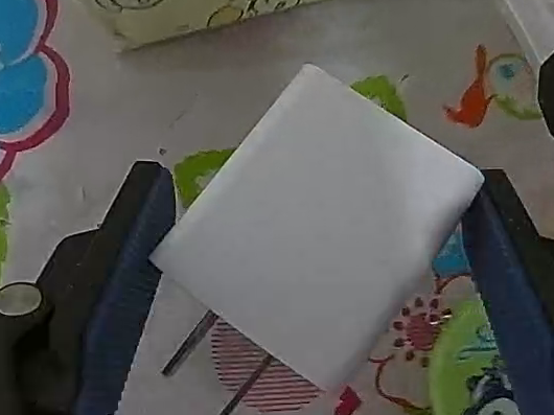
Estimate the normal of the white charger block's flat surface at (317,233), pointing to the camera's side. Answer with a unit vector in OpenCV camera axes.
(-0.06, -0.21, -0.98)
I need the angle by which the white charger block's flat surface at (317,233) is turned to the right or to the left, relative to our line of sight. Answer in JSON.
{"direction": "none", "degrees": 0}
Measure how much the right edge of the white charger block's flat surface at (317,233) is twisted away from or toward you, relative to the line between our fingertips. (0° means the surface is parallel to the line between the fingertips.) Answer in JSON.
{"direction": "toward", "degrees": 1}
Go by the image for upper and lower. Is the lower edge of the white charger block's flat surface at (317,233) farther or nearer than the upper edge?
Nearer
